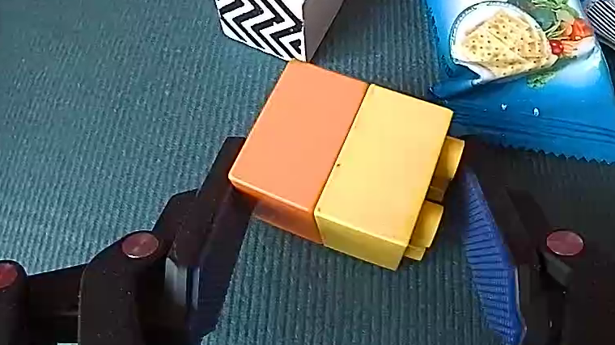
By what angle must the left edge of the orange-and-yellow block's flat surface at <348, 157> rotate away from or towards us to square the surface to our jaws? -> 0 degrees
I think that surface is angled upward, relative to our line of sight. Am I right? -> Yes
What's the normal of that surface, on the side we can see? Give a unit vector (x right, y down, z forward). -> [-0.07, -0.33, -0.94]
